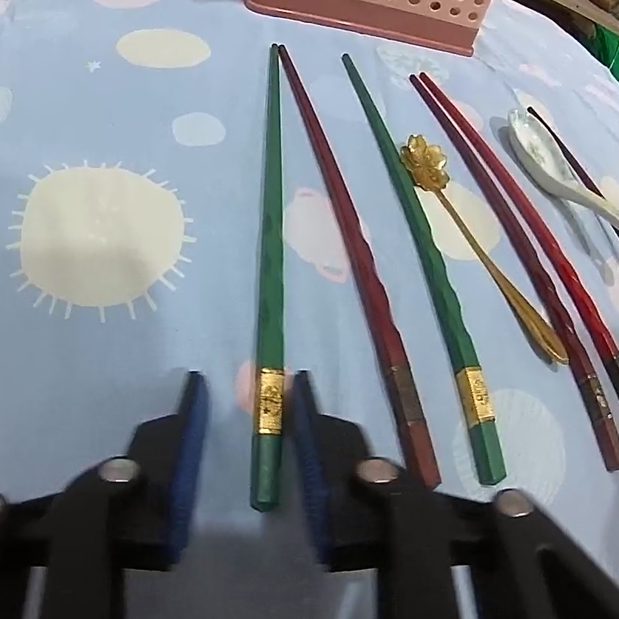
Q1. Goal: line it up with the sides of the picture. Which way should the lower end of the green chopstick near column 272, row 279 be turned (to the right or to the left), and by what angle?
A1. turn it 1° right

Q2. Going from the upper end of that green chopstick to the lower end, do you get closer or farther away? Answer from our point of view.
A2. closer

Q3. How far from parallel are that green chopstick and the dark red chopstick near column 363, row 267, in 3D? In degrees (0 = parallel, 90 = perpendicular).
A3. 10°

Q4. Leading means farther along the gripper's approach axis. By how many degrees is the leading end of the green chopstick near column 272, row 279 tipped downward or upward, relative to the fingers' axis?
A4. 39° up

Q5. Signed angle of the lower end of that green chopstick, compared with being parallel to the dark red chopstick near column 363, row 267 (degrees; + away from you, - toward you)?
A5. -2

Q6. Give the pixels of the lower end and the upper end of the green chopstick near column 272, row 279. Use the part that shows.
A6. column 265, row 512 and column 273, row 45

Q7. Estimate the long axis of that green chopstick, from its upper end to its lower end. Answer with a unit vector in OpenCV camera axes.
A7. x=0.03, y=0.86, z=-0.51

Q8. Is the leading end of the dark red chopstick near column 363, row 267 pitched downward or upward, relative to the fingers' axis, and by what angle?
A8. 40° up

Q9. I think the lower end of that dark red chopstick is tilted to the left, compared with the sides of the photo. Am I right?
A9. no

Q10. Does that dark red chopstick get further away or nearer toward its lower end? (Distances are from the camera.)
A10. nearer

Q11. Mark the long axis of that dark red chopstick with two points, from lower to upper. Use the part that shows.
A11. column 426, row 491 and column 281, row 49

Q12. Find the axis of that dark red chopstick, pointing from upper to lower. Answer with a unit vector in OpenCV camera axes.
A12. x=0.20, y=0.86, z=-0.46

